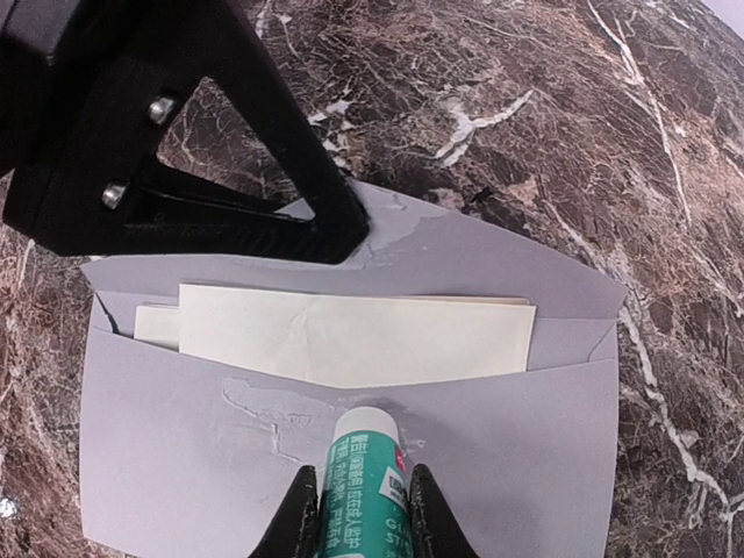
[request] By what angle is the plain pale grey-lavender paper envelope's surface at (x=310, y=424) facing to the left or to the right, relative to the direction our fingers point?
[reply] 0 degrees
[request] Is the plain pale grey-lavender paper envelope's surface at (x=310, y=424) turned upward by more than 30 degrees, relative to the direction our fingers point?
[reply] Yes
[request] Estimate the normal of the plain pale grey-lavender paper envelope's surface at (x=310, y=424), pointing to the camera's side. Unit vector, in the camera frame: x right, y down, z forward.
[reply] x=0.01, y=-0.26, z=-0.96
